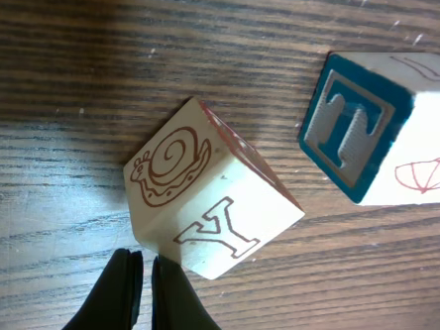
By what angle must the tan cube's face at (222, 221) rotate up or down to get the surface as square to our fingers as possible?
Turn it 6° up

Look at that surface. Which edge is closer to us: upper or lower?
Upper

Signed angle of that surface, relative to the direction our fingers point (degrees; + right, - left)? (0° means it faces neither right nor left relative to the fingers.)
4

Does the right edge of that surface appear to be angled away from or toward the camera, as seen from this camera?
Away

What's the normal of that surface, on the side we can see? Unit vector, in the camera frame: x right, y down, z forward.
[0.27, 0.56, -0.78]

